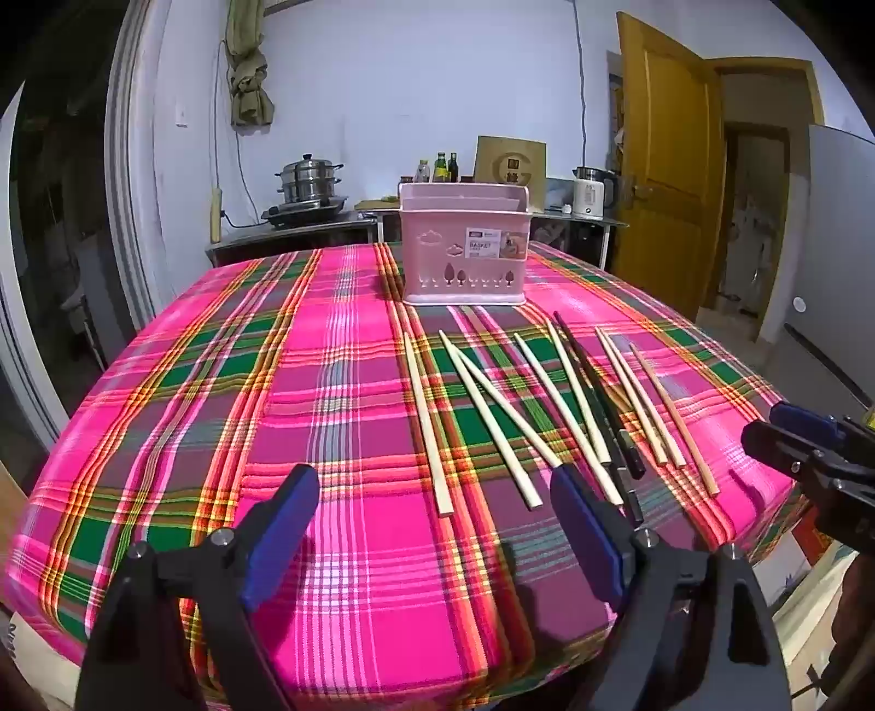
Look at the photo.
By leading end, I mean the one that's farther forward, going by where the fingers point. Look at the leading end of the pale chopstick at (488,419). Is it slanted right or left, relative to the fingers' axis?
left

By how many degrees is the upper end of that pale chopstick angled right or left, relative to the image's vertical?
left by 29 deg

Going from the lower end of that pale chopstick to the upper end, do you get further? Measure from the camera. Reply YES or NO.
YES

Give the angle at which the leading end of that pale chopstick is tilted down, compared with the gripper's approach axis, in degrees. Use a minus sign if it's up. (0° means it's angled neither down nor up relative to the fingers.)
-19

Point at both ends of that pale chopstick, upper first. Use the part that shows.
(439,330) and (536,508)

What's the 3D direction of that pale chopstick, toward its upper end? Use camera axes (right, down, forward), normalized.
(-0.24, -0.50, 0.83)

